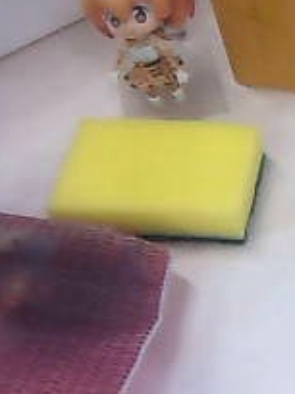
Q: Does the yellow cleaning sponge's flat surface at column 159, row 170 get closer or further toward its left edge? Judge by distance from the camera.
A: Further.
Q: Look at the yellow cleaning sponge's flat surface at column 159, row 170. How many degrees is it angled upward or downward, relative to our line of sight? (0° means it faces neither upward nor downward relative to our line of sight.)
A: 38 deg up.
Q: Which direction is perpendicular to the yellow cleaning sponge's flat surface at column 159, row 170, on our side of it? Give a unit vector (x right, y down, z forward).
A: [-0.26, -0.57, -0.78]
